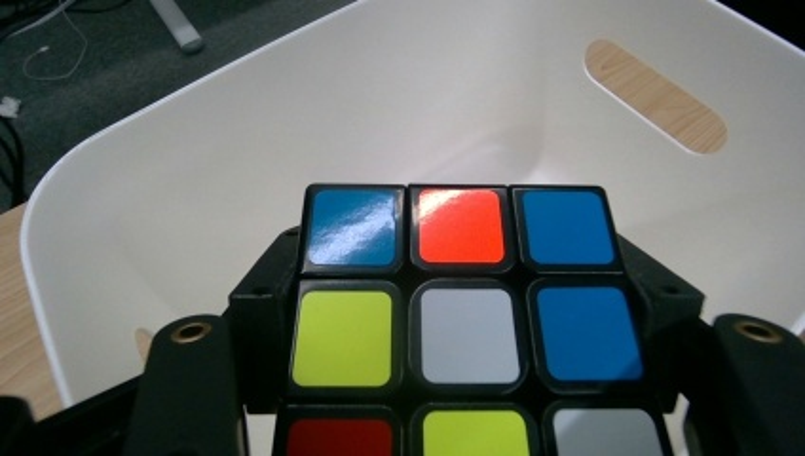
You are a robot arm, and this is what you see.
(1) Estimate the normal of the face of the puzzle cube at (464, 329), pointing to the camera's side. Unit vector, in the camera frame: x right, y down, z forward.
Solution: x=-0.01, y=-0.48, z=-0.88
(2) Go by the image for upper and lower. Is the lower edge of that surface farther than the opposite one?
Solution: No
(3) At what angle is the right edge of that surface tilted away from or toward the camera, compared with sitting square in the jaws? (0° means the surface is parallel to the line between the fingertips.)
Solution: 1° toward
